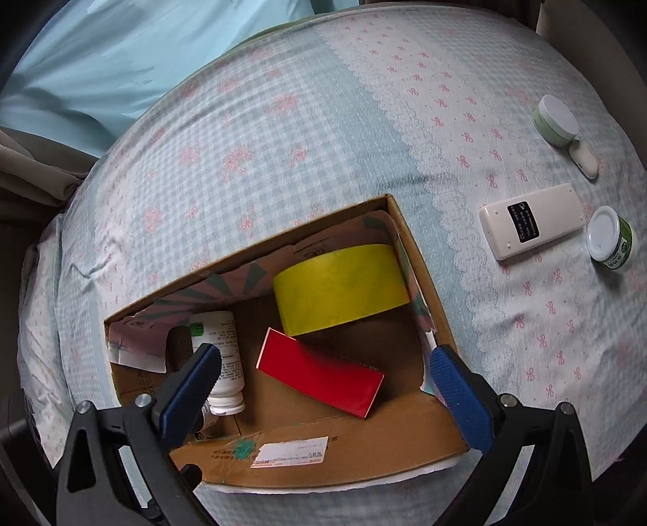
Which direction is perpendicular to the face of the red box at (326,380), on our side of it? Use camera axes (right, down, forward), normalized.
x=-0.21, y=-0.17, z=-0.96

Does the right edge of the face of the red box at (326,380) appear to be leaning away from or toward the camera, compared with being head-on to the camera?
toward the camera

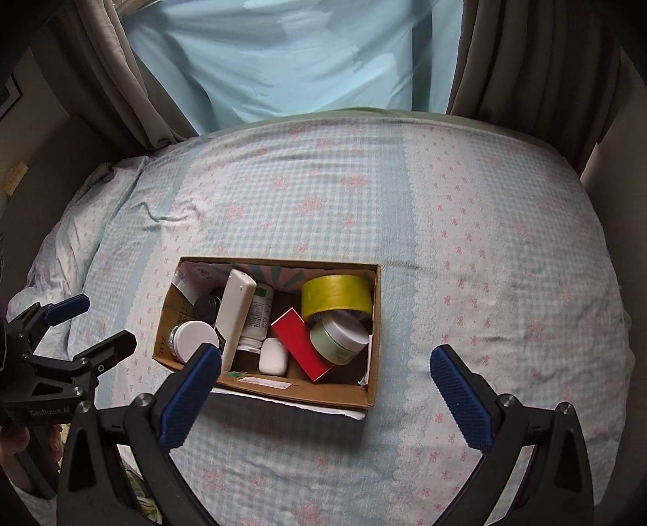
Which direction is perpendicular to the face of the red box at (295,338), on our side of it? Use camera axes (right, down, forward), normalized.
x=-0.09, y=-0.46, z=-0.88

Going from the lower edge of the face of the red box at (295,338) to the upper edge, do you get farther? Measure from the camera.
yes

